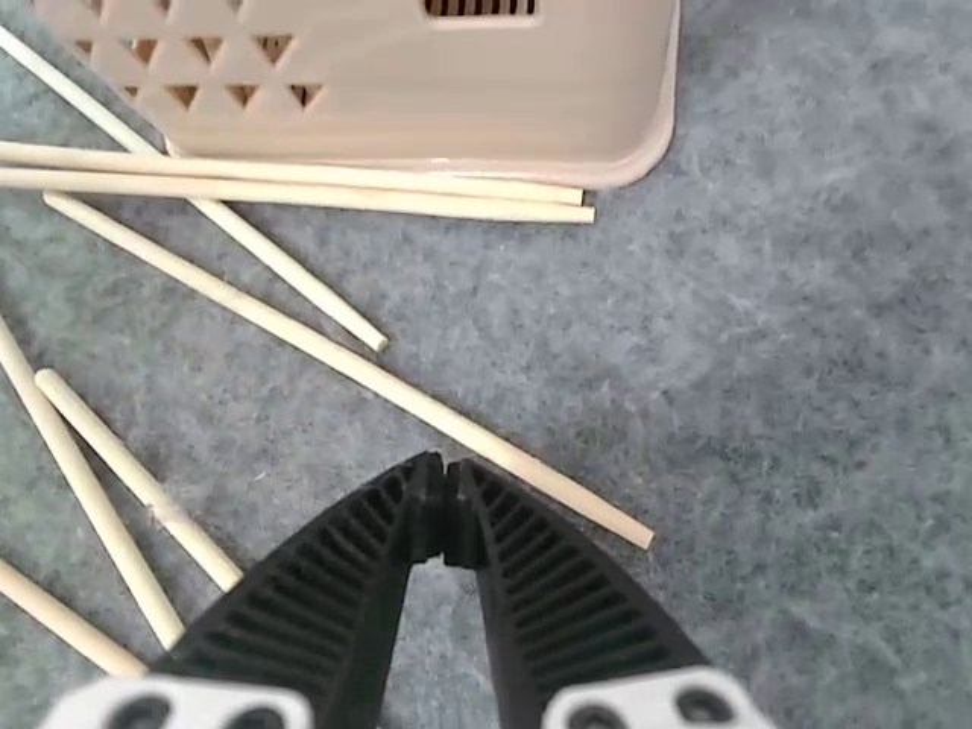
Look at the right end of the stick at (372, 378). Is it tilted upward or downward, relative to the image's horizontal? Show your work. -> Ends: right (651, 539); left (46, 192)
Result: Down
